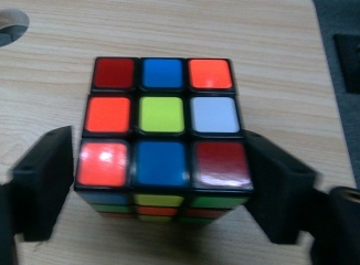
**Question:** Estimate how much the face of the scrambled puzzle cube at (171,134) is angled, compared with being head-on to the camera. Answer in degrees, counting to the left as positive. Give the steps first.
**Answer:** Normal (right, down, forward): [0.15, -0.46, -0.87]
Result: -8

